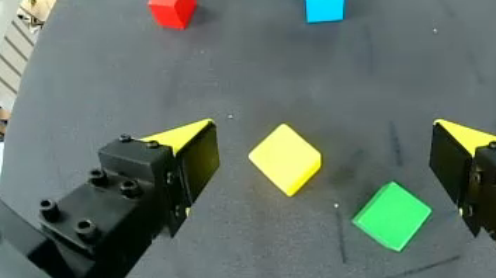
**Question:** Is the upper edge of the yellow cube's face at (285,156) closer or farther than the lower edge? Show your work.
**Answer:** Normal (right, down, forward): x=-0.23, y=-0.29, z=-0.93
Result: Farther.

